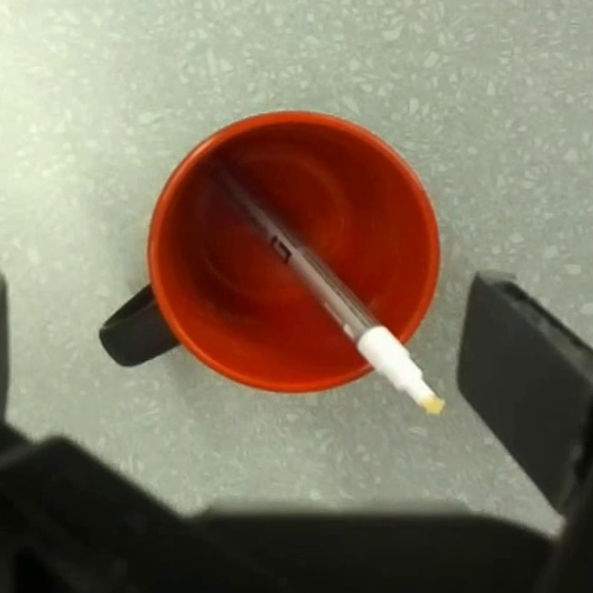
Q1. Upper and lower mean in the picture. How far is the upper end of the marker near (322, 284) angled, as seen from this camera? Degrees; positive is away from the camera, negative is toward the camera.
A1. 37

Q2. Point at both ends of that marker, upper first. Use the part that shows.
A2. (215, 167) and (439, 412)

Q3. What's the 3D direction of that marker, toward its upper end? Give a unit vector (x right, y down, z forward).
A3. (-0.52, -0.62, 0.59)

